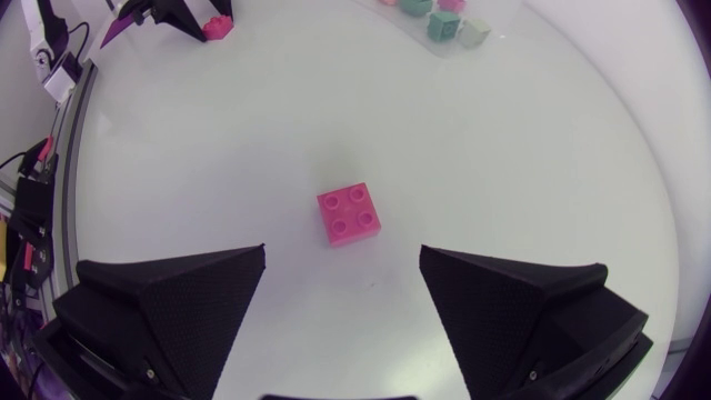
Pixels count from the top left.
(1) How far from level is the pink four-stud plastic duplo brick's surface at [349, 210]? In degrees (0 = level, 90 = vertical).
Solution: 6°
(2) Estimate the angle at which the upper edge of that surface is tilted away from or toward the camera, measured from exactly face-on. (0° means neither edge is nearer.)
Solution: away from the camera by 12°
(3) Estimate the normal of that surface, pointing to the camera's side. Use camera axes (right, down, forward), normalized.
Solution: [-0.02, -0.25, -0.97]
